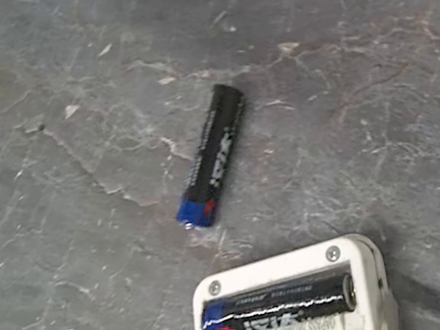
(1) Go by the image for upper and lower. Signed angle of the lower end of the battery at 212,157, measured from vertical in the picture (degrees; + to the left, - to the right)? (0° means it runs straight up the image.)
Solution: 16
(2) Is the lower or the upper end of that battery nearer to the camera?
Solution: Lower.
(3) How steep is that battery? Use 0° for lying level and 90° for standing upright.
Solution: 4 degrees.
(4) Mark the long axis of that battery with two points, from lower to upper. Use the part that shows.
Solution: 192,228 and 232,87
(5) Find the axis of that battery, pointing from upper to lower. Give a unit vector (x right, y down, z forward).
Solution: x=-0.27, y=0.94, z=-0.22
